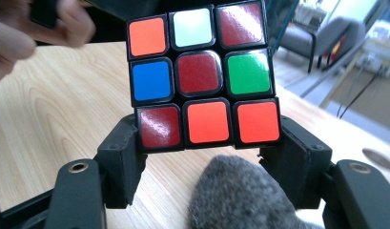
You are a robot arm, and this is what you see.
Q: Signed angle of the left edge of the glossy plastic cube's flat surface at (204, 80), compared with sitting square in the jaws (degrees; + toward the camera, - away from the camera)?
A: -7
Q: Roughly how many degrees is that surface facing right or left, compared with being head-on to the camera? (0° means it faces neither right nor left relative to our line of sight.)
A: left by 2 deg
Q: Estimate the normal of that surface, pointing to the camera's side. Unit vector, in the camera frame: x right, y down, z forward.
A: x=-0.08, y=-0.07, z=-0.99
